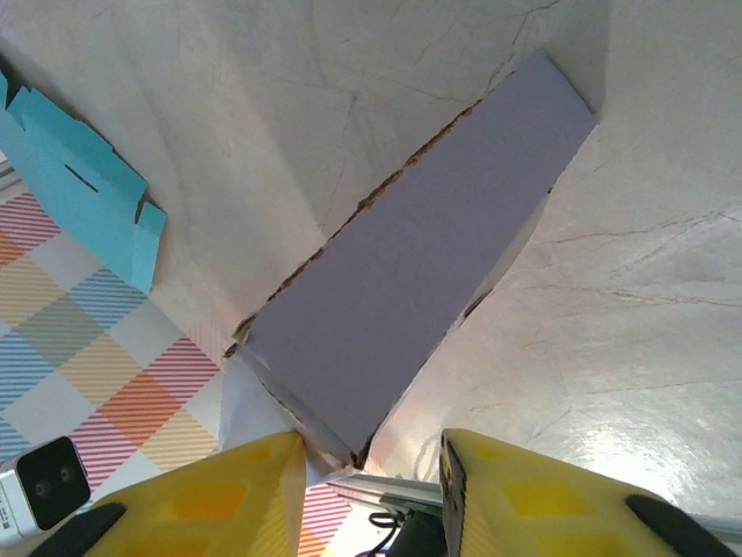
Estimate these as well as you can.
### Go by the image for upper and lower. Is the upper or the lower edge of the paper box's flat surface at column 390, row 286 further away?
Upper.

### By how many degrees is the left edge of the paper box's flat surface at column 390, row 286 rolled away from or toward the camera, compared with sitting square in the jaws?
Toward by 19 degrees.

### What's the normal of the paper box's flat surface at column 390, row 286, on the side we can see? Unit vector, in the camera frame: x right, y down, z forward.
(0.32, -0.34, -0.88)

